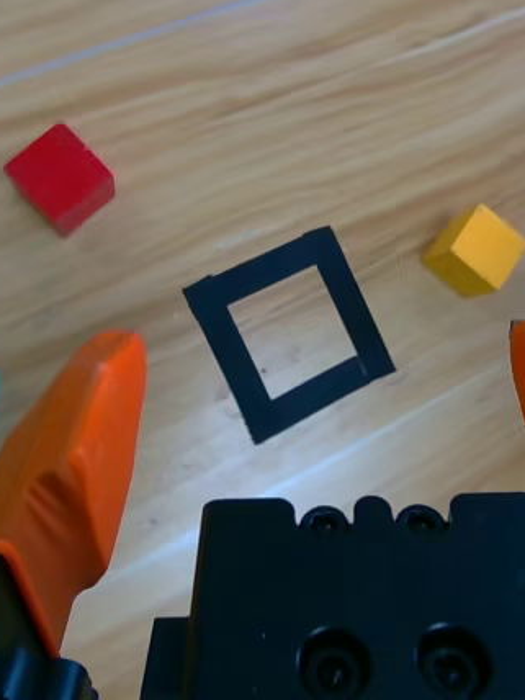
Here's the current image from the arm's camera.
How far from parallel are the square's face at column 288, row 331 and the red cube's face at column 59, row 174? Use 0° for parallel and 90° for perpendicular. 5°.
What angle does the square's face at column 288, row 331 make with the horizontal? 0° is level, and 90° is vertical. 0°.
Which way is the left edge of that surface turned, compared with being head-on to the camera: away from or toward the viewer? Toward.
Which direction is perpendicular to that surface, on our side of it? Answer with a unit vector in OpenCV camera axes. x=0.19, y=-0.05, z=-0.98
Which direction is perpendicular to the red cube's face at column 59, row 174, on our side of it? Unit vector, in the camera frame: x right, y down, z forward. x=0.15, y=0.02, z=-0.99
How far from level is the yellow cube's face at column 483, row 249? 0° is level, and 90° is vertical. 2°.
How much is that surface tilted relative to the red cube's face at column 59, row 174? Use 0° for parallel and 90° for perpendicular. 3°.
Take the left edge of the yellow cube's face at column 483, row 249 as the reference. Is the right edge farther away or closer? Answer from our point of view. Farther away.
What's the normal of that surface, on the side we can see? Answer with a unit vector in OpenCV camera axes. x=0.18, y=-0.02, z=-0.98
